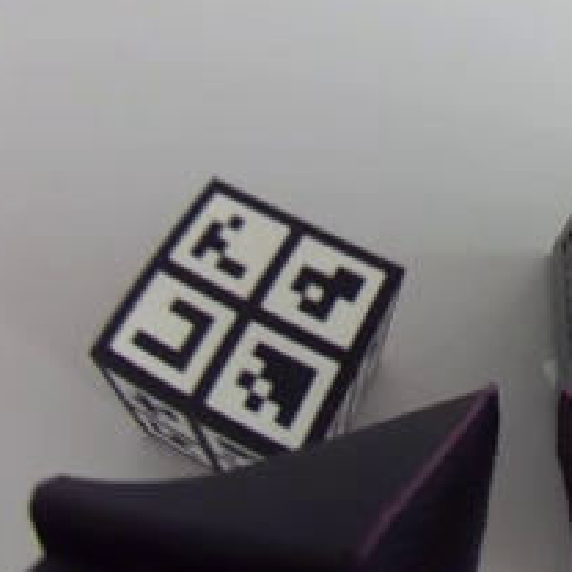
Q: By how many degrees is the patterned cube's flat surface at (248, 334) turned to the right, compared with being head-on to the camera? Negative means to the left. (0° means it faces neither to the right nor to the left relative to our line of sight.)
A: -4
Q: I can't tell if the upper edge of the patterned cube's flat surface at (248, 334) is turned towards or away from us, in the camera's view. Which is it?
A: Away
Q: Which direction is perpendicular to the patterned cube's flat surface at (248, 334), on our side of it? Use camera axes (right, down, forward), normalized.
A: x=0.00, y=-0.48, z=-0.88
